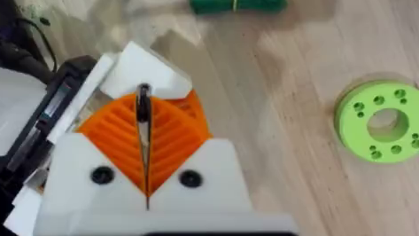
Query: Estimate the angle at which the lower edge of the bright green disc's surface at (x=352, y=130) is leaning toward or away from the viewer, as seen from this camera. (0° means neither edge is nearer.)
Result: 20 degrees away from the viewer.
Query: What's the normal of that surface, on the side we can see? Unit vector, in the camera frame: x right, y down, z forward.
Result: (-0.02, 0.31, -0.95)
